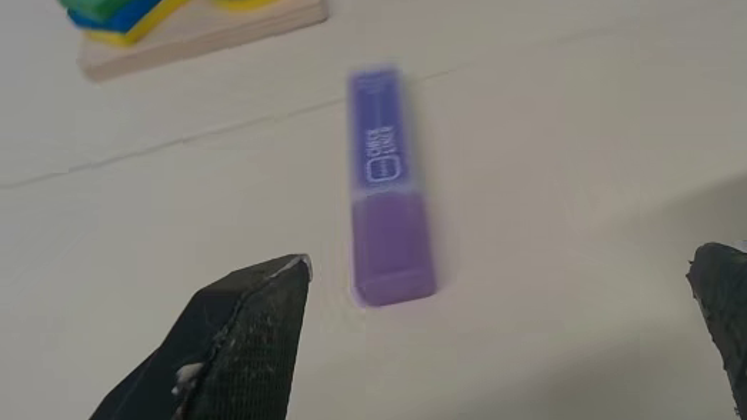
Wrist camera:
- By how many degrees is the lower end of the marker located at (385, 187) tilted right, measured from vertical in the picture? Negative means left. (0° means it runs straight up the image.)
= 7
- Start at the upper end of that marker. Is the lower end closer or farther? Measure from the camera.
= closer
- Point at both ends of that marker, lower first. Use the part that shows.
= (399, 303) and (372, 69)
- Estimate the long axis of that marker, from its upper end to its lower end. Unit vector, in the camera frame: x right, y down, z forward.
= [0.07, 0.75, -0.66]
